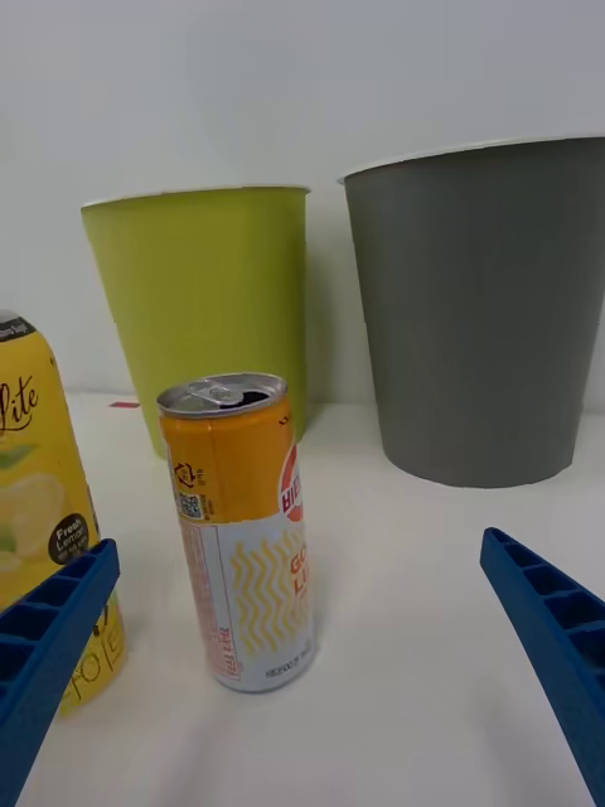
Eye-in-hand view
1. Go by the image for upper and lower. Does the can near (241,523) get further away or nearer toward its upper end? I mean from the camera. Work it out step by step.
Ends: upper (219,375); lower (265,690)
Axis, lower to upper (right, down, forward): (-0.09, -0.94, -0.32)
Result: Nearer
